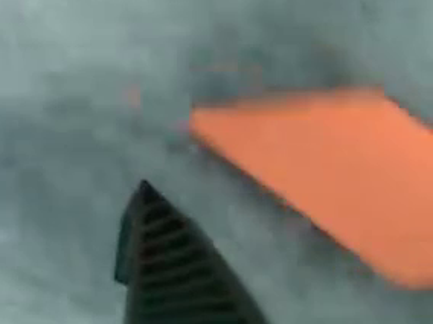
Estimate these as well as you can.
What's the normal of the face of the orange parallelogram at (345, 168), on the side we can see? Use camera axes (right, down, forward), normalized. [0.23, 0.08, -0.97]
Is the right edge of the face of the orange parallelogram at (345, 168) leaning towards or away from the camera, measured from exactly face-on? away from the camera
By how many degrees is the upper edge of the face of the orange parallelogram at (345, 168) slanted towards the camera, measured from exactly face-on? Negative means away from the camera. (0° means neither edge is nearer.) 5
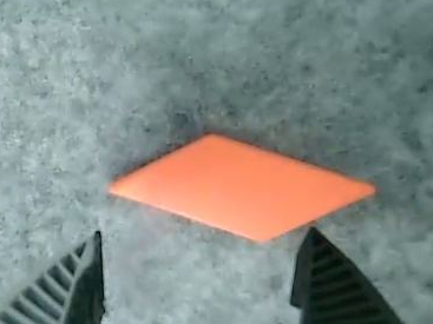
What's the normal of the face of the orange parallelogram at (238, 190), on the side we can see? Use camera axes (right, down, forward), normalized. [0.02, 0.17, -0.98]
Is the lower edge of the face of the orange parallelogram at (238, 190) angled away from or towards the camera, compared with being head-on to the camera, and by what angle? 13° away from the camera
